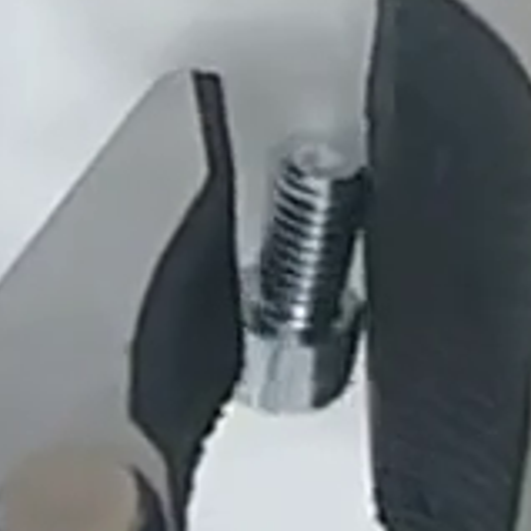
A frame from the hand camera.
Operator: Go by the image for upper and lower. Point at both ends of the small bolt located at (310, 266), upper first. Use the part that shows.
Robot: (321, 124) and (300, 414)
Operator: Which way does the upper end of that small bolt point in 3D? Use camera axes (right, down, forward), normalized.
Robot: x=0.05, y=-0.92, z=-0.38
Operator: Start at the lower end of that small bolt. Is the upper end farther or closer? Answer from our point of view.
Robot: Closer
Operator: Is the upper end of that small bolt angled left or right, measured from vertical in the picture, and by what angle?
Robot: 4 degrees right
